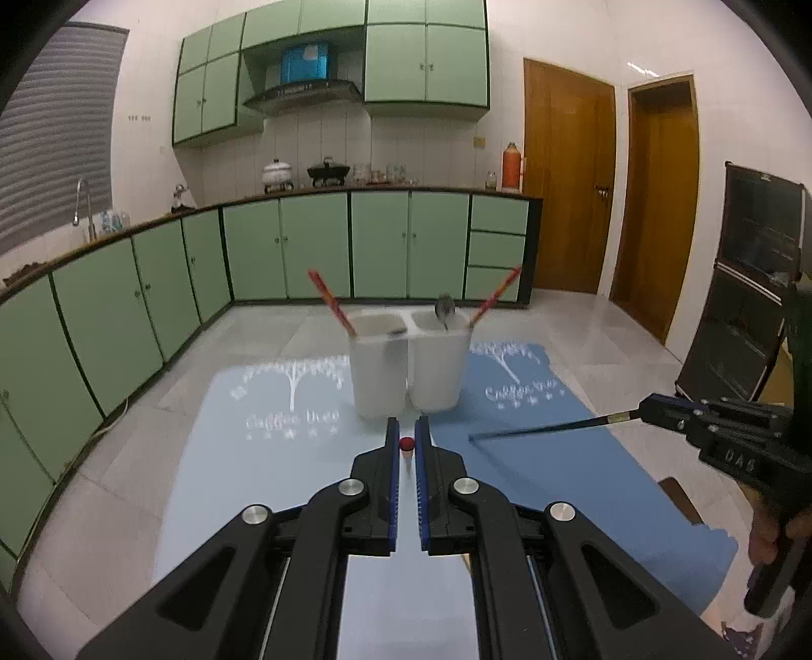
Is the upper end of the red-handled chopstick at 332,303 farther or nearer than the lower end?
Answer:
nearer
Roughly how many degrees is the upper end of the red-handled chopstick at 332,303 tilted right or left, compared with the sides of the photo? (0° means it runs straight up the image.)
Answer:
left by 34 deg
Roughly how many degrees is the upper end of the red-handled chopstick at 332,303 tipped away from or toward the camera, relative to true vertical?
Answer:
toward the camera by 16 deg
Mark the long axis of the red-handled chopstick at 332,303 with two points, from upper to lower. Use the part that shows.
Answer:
309,269 and 355,336
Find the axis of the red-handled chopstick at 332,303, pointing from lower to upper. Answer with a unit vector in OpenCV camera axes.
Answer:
x=-0.32, y=-0.64, z=-0.70
